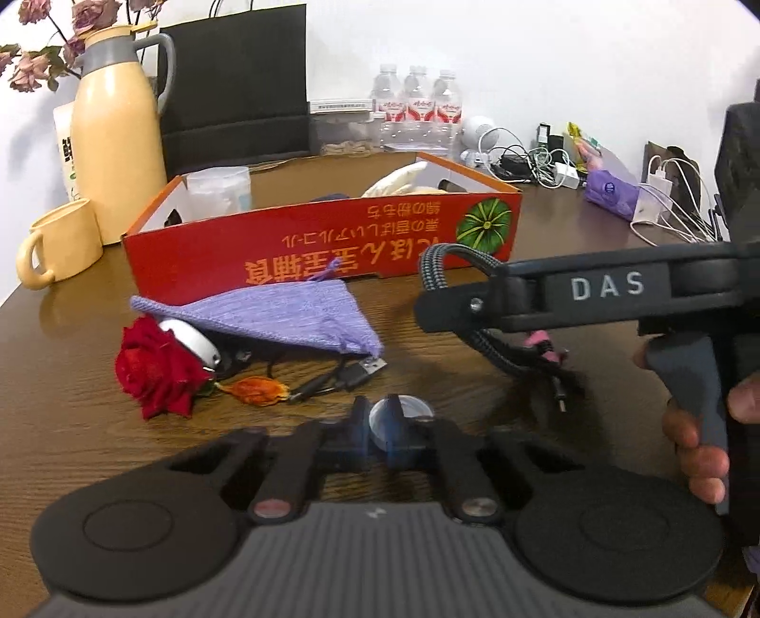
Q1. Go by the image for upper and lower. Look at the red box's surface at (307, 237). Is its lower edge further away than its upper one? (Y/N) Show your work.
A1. Normal (right, down, forward): (0.33, 0.56, -0.76)
Result: Y

